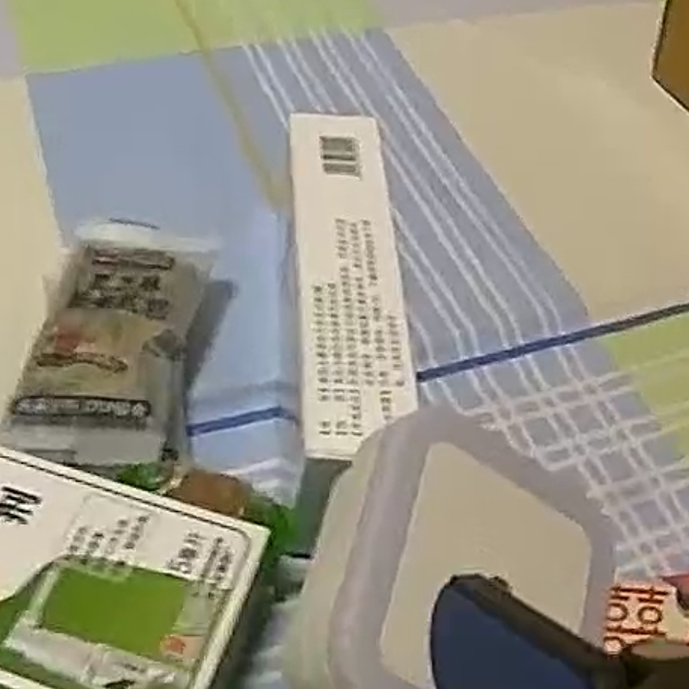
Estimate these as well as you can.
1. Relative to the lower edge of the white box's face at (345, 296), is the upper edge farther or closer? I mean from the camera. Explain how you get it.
Normal (right, down, forward): (0.13, -0.67, -0.73)
Result: farther
